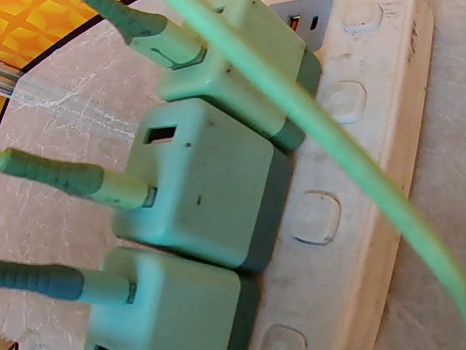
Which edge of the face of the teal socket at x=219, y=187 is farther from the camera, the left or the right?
right
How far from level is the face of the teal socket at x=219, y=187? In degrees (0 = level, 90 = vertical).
84°
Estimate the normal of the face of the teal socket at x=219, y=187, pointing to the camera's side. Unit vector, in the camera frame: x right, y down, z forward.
[0.69, -0.03, -0.72]
